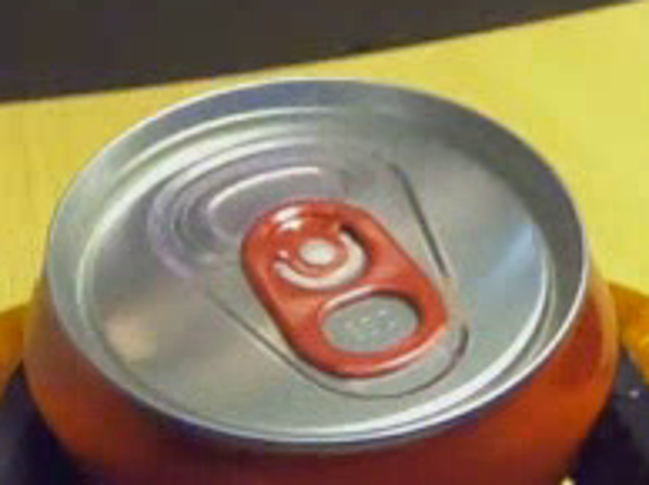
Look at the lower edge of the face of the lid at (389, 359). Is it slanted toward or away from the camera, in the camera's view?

toward

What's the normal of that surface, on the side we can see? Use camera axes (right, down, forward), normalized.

x=-0.01, y=-0.42, z=-0.91

